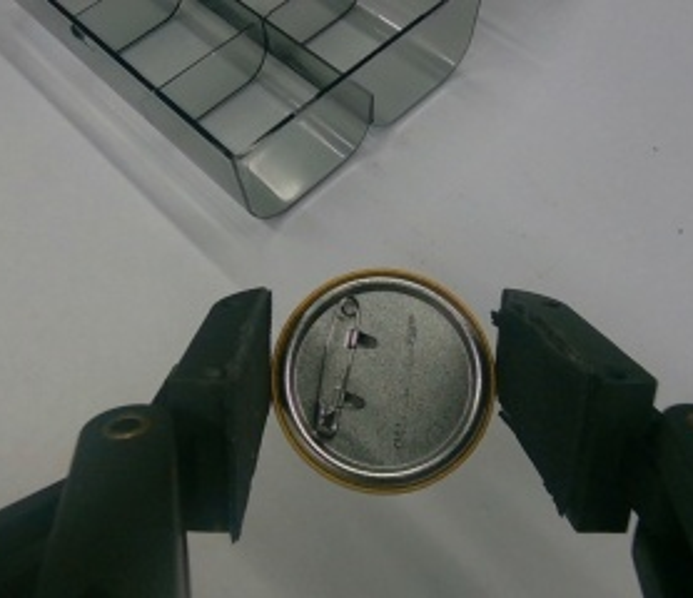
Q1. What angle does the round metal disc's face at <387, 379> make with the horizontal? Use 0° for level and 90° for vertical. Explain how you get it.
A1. Normal (right, down, forward): (0.01, -0.25, -0.97)
Up: (-0.03, -0.41, -0.91)
Result: 10 degrees

